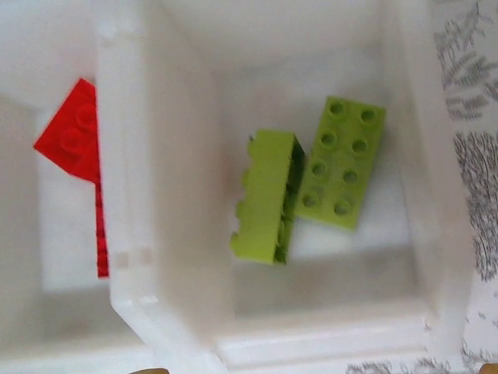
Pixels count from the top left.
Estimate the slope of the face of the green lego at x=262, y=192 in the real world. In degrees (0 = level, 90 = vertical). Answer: 1 degree
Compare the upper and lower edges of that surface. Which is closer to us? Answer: lower
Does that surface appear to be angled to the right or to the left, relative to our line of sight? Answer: left
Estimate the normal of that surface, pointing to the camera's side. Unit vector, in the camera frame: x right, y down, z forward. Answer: x=-0.31, y=-0.23, z=-0.92
